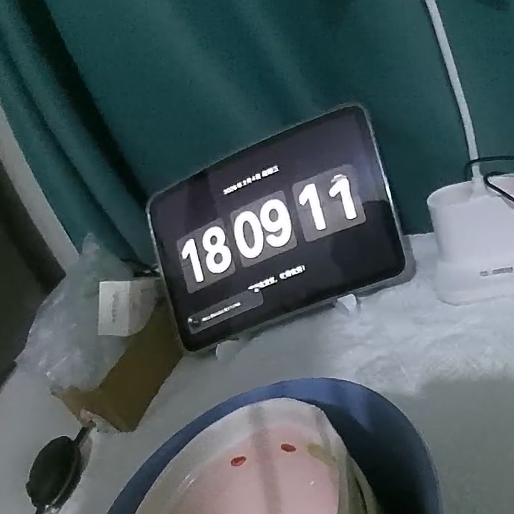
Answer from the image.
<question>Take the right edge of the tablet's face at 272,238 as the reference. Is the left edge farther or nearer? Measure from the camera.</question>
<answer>Farther.</answer>
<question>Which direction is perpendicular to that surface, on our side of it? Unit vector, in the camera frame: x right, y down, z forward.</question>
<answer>[-0.41, -0.04, -0.91]</answer>
